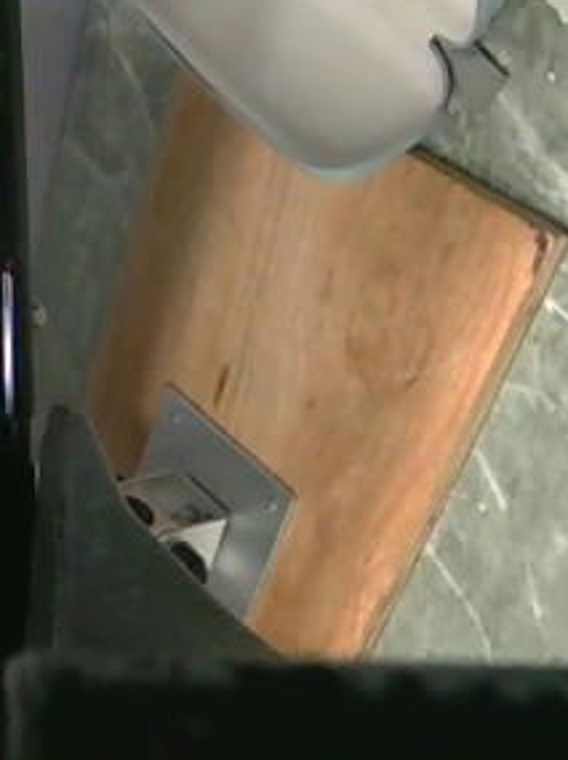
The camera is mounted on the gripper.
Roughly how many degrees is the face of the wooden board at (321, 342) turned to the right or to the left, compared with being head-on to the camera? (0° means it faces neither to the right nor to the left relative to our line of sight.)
To the left by 42°.

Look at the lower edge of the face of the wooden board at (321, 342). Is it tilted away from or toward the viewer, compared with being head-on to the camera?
Away from the viewer.

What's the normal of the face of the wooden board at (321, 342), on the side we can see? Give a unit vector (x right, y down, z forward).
(-0.68, 0.13, -0.72)

